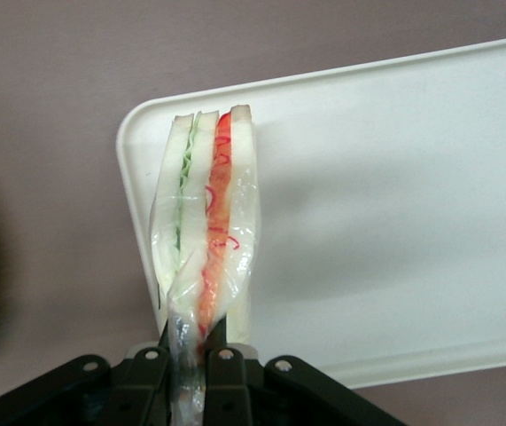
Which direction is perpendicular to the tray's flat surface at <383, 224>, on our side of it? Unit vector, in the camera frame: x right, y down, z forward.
[0.10, 0.22, -0.97]
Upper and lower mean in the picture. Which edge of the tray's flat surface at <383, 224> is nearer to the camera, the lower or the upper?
Upper
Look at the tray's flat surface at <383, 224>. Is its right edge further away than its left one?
Yes
